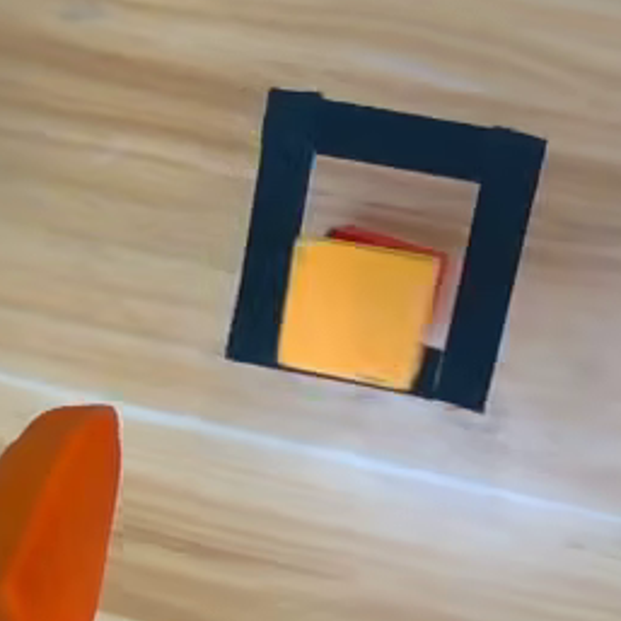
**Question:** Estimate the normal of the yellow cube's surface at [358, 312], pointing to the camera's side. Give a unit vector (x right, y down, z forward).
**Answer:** (-0.20, 0.09, -0.98)

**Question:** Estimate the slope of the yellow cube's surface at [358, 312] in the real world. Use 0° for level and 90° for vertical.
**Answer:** 1 degree

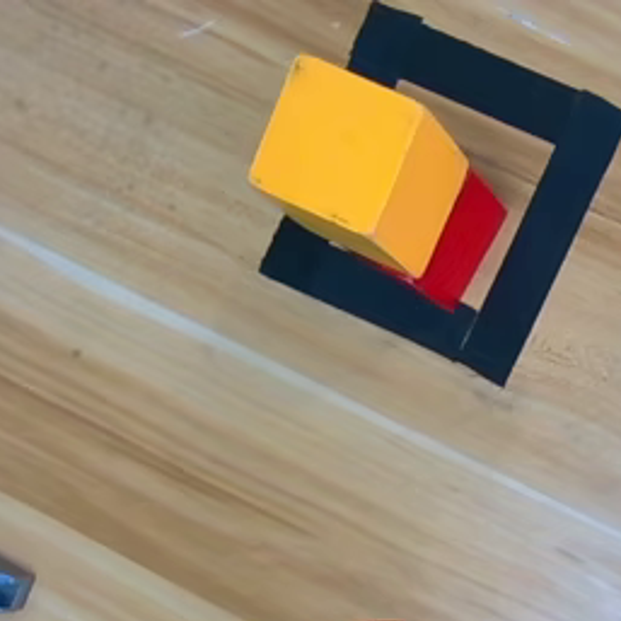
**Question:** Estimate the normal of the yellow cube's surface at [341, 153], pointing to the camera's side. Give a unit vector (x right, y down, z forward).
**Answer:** (-0.44, -0.22, -0.87)

